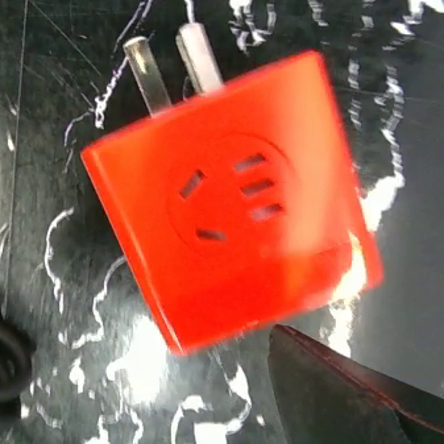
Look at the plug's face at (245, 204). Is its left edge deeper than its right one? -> no
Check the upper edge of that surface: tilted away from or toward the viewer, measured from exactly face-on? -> toward
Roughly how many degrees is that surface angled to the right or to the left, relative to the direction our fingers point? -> 4° left
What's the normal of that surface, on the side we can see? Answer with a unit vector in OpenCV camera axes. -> (0.12, 0.21, -0.97)
